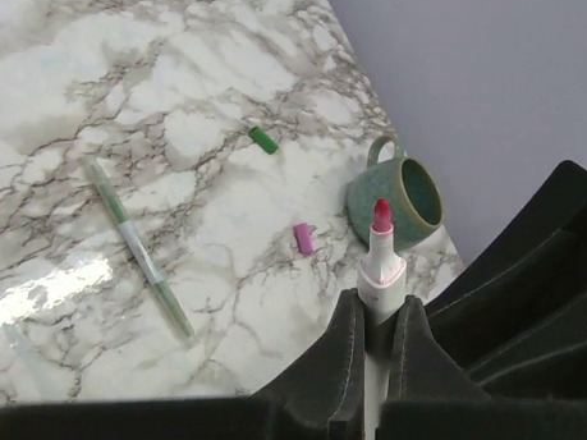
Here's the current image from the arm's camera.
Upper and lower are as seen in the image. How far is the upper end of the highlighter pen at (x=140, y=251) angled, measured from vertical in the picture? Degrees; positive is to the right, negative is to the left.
-30
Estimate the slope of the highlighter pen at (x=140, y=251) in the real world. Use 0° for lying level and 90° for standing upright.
0 degrees.
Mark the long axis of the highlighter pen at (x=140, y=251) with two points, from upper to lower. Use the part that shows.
(x=86, y=158) and (x=189, y=337)
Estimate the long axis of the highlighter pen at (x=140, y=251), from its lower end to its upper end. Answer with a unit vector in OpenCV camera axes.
(-0.46, -0.89, 0.04)
